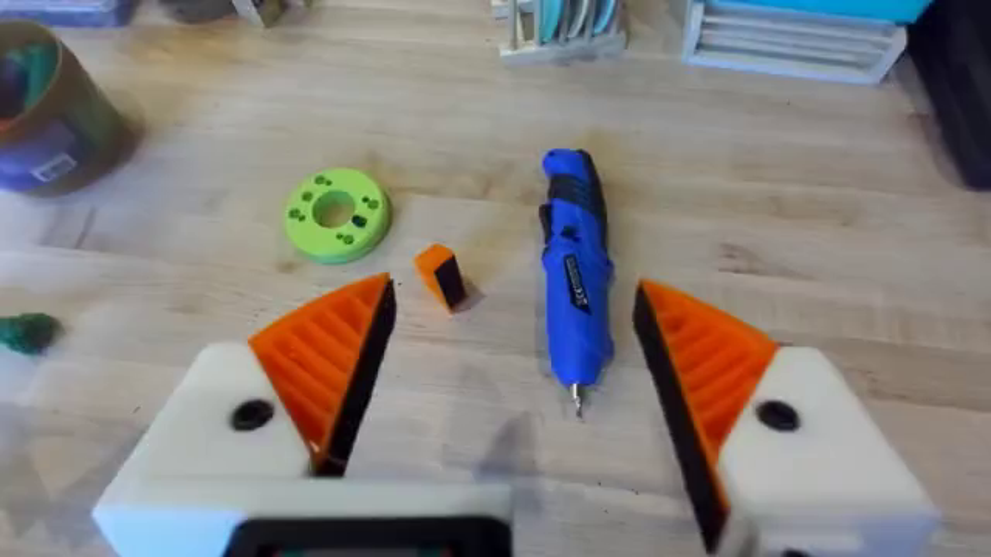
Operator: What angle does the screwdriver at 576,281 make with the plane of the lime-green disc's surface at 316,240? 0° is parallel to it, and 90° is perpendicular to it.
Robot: 1°
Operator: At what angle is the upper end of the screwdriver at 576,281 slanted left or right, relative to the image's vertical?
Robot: left by 1°
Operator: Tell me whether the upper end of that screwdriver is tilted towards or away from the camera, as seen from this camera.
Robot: away from the camera
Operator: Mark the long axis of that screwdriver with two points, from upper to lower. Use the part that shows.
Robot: 574,148 and 579,416
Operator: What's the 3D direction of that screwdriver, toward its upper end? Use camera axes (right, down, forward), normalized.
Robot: (0.05, -0.91, 0.41)
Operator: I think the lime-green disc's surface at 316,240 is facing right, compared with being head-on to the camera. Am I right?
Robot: no
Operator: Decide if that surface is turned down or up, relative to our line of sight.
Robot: up
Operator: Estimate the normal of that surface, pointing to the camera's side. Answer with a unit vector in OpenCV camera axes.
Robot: (-0.08, -0.40, -0.91)
